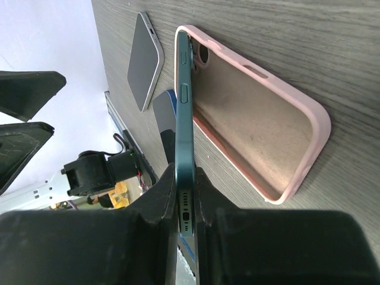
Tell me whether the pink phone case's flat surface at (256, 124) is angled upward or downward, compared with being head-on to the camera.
down
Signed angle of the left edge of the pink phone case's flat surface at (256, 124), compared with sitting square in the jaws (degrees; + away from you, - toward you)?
60
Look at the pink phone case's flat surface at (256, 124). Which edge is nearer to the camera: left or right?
right
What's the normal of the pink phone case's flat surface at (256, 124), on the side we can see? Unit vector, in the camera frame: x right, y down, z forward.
x=-0.87, y=0.29, z=-0.40
